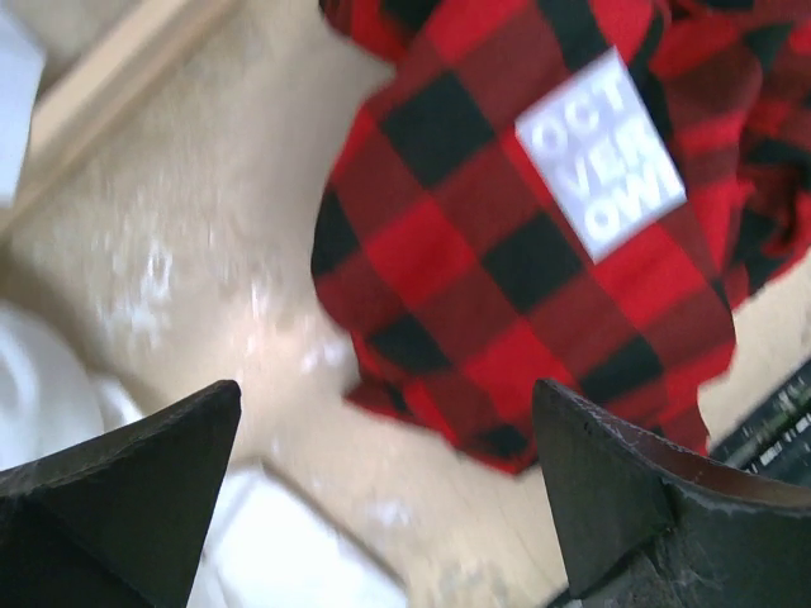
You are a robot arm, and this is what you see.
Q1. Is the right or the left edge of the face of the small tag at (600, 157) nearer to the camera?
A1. The left edge

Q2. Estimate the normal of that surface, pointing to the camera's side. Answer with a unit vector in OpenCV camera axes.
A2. (0.08, 0.34, -0.94)

